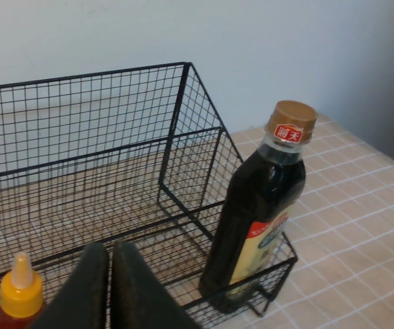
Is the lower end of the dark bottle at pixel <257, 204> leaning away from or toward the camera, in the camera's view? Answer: Away from the camera.
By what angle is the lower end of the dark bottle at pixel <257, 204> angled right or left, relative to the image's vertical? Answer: 25 deg left.
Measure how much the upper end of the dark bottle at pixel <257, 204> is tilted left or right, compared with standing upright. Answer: 0 deg.
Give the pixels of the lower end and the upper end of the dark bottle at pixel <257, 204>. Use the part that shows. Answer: <213, 301> and <304, 104>
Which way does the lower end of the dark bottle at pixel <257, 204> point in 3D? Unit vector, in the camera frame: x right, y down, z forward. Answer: [-0.25, 0.80, 0.54]
